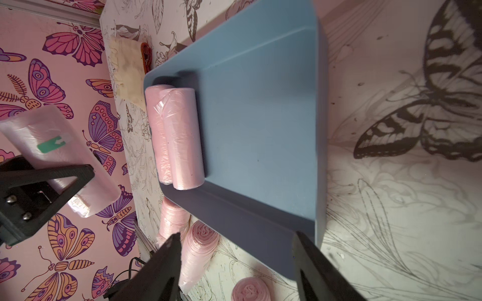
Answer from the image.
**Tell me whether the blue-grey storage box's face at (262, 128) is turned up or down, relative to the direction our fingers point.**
Up

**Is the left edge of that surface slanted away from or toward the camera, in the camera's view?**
Away

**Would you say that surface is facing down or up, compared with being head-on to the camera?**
Down

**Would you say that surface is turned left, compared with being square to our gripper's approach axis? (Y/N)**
Y

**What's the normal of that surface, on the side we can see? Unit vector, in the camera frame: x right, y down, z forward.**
(-0.67, 0.21, -0.71)

